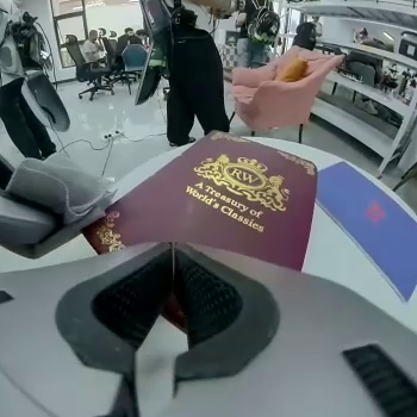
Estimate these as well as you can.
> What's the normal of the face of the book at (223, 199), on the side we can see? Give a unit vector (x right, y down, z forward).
x=0.10, y=-0.62, z=-0.78
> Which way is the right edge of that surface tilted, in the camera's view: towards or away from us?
Away
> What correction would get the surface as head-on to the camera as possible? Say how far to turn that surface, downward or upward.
Turn it down by 42°
